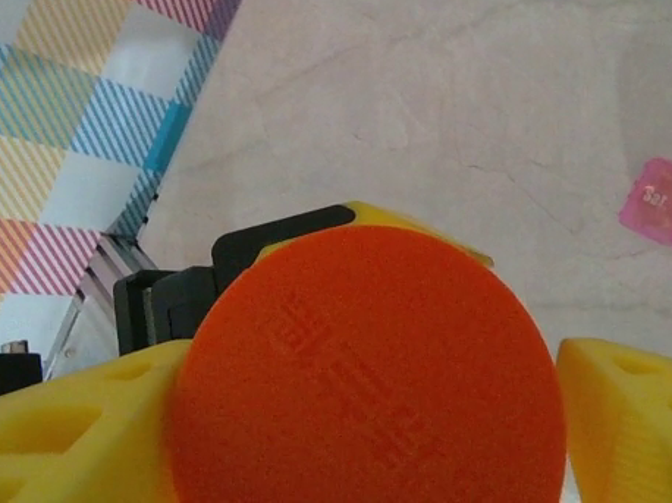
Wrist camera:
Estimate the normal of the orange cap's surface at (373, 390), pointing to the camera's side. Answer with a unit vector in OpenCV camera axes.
[-0.03, -0.07, -1.00]

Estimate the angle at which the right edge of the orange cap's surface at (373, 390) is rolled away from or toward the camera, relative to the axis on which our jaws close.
3 deg away from the camera

